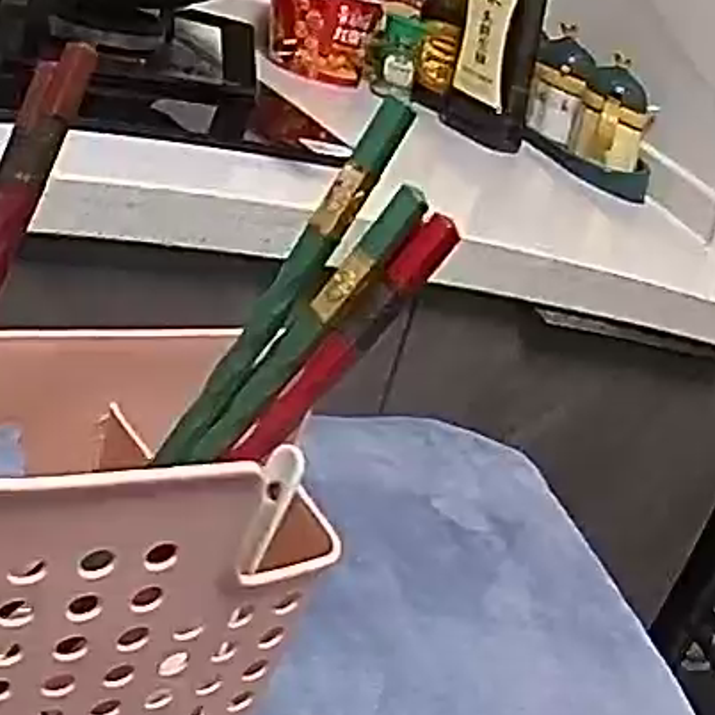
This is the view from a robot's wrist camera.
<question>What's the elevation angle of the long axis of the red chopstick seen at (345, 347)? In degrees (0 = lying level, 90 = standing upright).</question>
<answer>62°</answer>
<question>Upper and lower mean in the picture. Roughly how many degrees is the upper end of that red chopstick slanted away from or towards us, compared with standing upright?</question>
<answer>away by 14°</answer>
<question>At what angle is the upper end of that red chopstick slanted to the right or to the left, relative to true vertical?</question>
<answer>right by 24°</answer>
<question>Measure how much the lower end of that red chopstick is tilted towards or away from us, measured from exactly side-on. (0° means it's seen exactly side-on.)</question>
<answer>away by 9°</answer>
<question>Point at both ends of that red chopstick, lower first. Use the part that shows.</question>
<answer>(233, 468) and (452, 222)</answer>
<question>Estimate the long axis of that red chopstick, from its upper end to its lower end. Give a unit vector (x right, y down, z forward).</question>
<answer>(-0.70, 0.70, 0.14)</answer>
